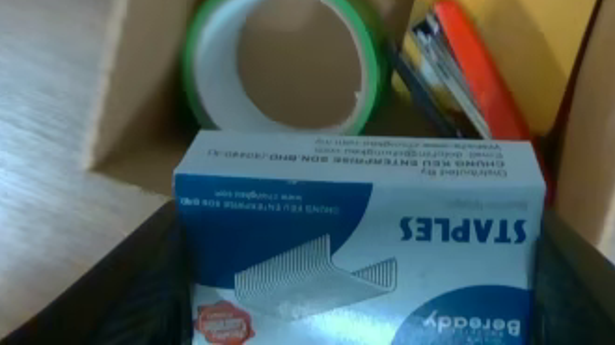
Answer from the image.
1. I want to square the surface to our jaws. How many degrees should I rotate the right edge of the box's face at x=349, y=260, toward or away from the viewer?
turn it away from the viewer by 3°
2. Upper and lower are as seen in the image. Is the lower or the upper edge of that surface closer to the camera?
the upper edge
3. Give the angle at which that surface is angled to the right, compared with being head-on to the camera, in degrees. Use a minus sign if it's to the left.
-5
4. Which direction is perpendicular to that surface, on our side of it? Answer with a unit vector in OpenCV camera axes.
x=-0.13, y=0.46, z=-0.88
